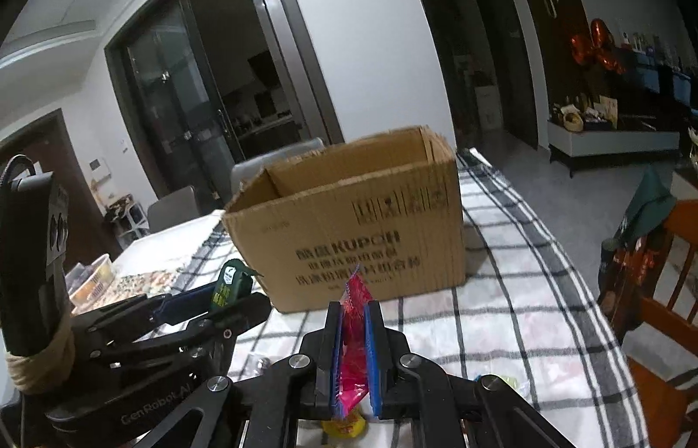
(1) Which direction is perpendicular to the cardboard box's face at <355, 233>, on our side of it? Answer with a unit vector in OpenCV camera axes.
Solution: x=-0.07, y=0.55, z=-0.83
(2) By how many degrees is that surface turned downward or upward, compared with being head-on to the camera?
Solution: Down by 35°
